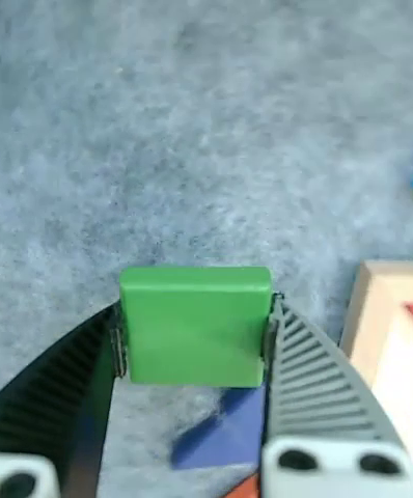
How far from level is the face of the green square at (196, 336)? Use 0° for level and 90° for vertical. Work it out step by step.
Normal (right, down, forward): x=0.01, y=0.51, z=-0.86
Up: x=0.07, y=0.45, z=-0.89
Result: 5°
